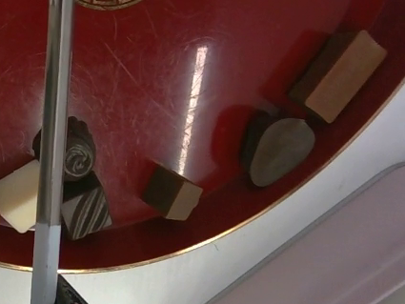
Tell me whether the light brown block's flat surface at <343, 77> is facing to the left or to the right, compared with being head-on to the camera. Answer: Right.
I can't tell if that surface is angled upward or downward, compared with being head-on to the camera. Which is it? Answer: Down.
